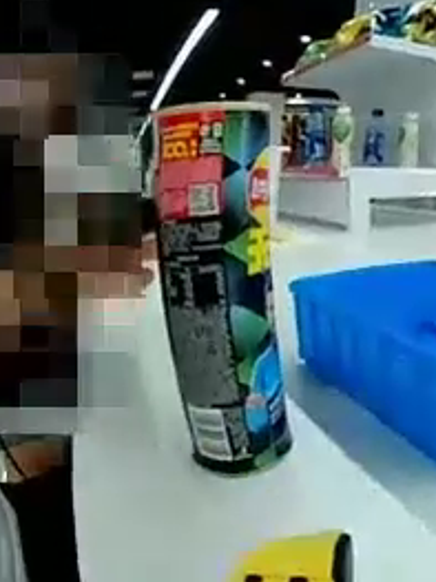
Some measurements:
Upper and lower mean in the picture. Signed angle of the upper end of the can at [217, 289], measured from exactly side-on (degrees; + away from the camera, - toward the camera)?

-16

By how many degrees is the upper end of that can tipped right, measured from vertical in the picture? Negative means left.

-6

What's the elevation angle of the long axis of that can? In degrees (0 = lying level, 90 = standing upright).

89°

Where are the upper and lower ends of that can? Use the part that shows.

[210, 103] and [250, 472]

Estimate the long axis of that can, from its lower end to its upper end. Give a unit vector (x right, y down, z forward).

x=-0.12, y=-0.96, z=-0.24

